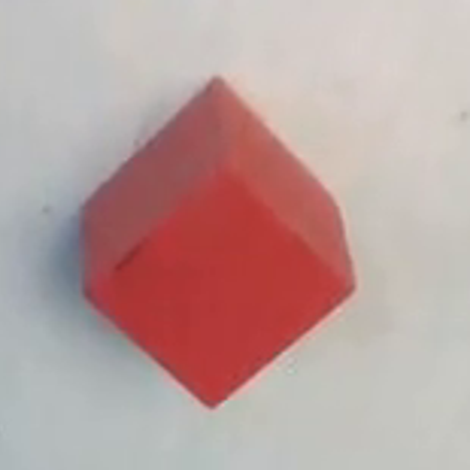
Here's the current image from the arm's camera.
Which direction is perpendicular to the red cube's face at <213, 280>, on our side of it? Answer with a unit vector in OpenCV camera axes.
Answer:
(0.02, 0.46, -0.89)
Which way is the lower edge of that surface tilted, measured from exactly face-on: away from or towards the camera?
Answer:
away
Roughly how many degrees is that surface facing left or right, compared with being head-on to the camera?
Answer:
right by 1°
